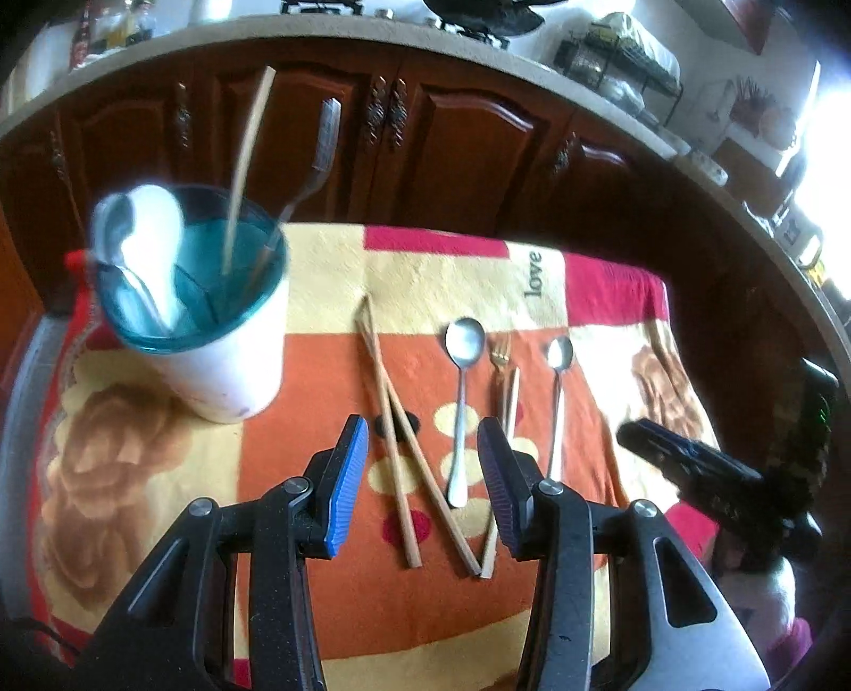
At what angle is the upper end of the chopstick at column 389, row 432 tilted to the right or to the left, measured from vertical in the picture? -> 10° left
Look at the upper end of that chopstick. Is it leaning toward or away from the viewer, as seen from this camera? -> away
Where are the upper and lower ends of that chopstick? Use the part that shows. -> column 368, row 294 and column 415, row 567
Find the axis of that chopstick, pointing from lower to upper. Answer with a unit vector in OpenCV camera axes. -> [-0.20, -0.83, 0.52]
